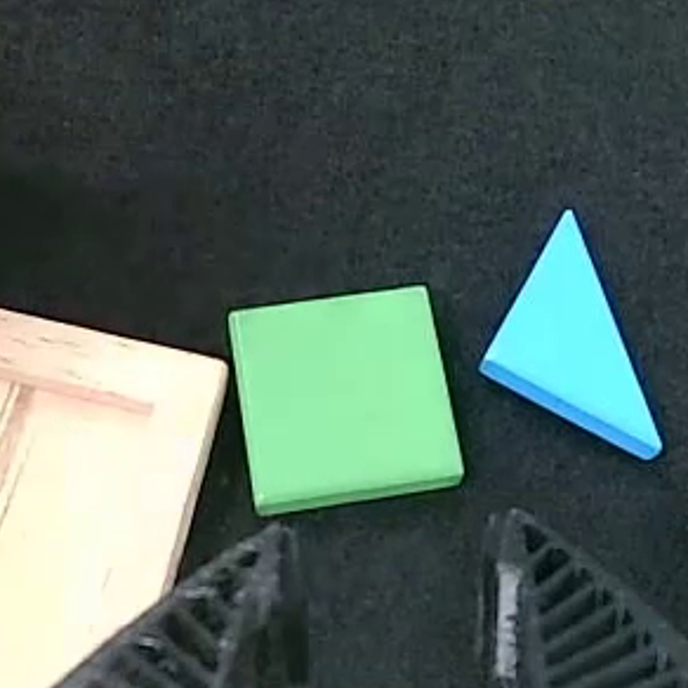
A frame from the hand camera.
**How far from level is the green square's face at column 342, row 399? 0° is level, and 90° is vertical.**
1°

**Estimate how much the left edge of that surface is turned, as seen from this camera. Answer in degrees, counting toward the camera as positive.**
1

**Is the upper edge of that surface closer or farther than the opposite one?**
Farther

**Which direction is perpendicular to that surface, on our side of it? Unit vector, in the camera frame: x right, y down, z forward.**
(0.02, -0.37, -0.93)

